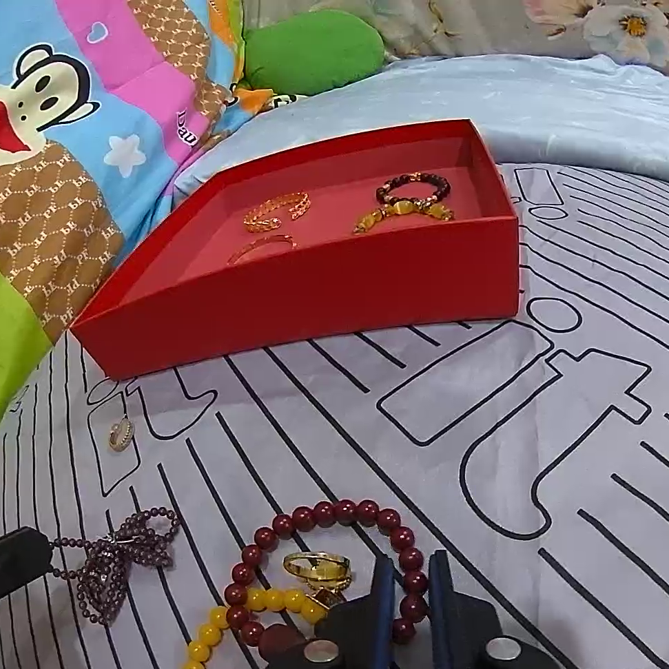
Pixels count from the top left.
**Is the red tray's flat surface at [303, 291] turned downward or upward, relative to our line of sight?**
downward

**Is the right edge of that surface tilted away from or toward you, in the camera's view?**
toward me

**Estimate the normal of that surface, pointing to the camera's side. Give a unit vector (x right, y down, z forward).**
x=-0.14, y=0.66, z=-0.74

